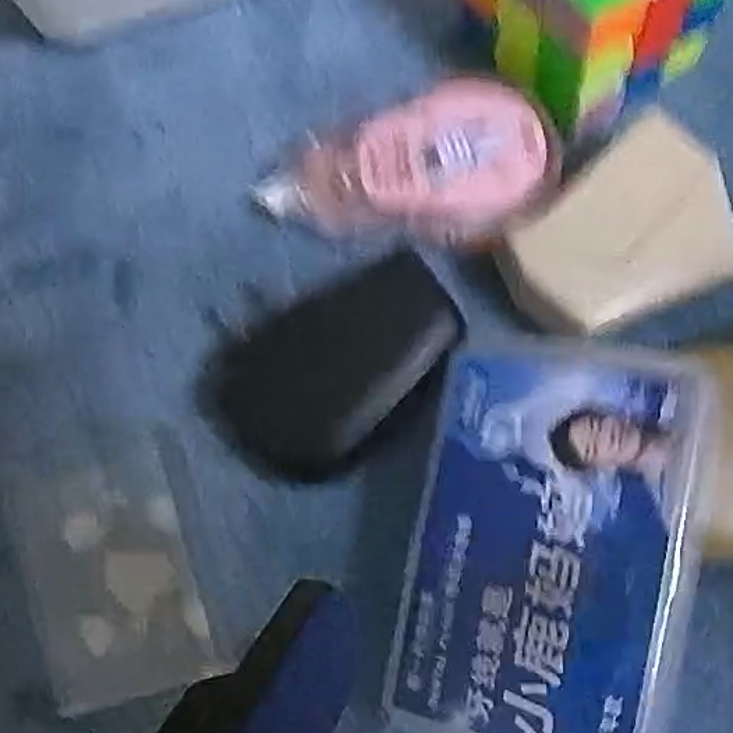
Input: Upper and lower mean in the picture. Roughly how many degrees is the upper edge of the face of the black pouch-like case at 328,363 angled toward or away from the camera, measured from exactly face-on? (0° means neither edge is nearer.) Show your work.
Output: Normal (right, down, forward): (-0.09, -0.26, -0.96)
Result: 15 degrees away
